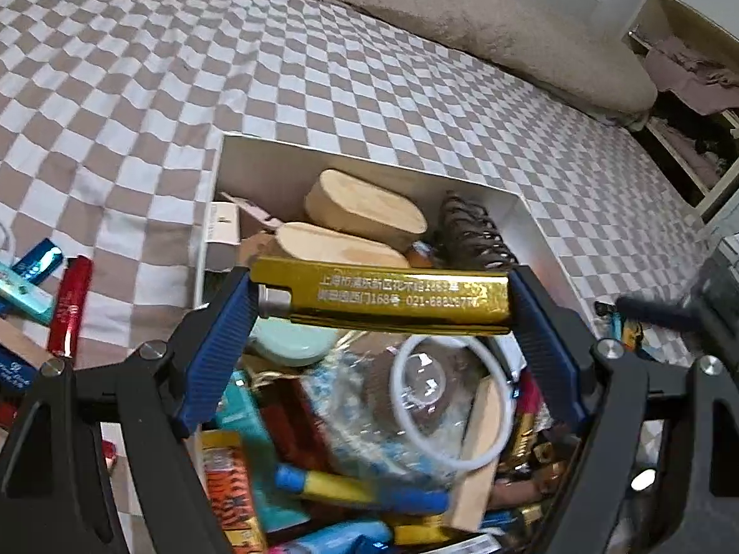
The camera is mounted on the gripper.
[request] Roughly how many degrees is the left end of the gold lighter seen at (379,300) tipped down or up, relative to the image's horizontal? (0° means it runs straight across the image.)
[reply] 6° up
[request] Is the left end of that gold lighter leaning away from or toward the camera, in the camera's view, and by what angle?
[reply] 2° toward the camera
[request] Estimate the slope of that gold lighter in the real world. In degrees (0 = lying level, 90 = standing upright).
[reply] 21°
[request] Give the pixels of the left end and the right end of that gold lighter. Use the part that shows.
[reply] (248,281) and (511,308)
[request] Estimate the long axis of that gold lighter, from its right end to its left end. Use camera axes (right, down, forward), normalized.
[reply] x=-0.99, y=-0.11, z=0.00
